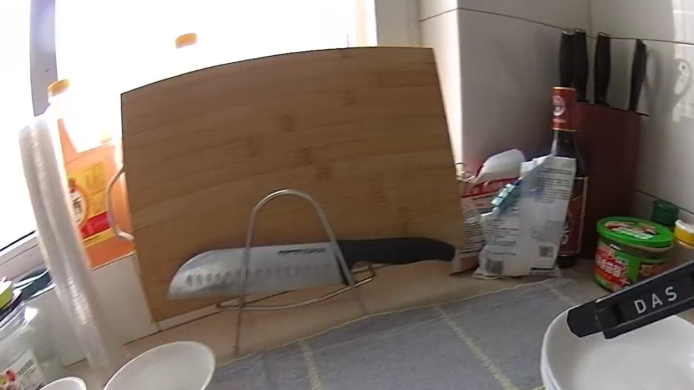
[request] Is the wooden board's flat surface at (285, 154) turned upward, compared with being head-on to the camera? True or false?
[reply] True
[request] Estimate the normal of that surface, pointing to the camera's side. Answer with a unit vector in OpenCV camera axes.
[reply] x=0.22, y=-0.14, z=-0.96
